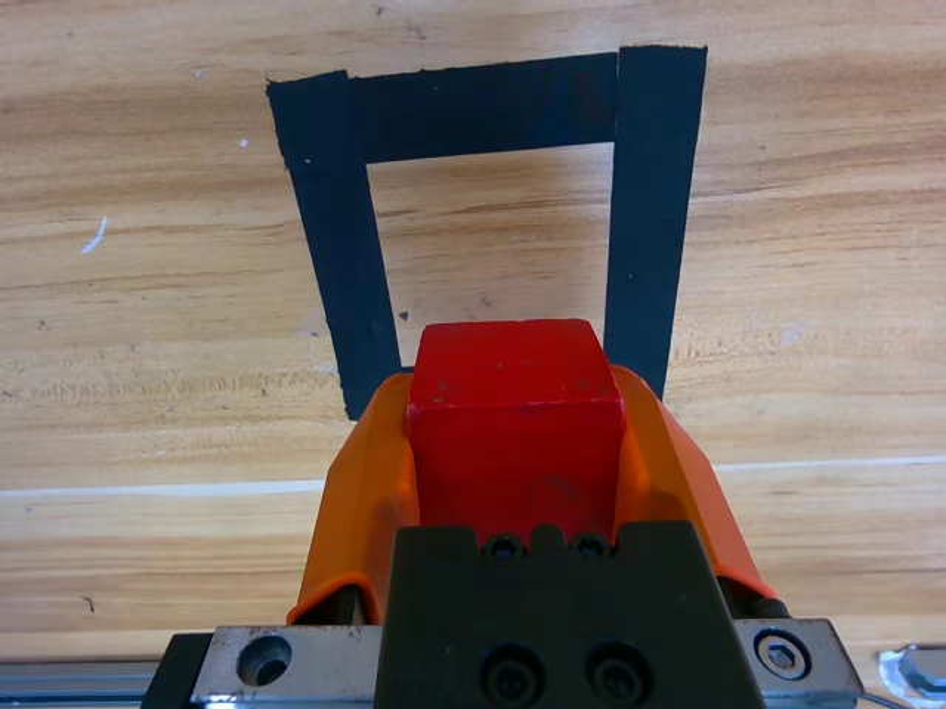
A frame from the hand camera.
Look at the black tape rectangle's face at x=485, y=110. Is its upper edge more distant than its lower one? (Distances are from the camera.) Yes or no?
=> no
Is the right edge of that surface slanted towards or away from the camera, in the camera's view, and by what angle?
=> towards by 1°
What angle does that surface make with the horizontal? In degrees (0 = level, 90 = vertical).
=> 0°
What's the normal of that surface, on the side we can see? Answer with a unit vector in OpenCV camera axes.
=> (-0.03, 0.54, -0.84)
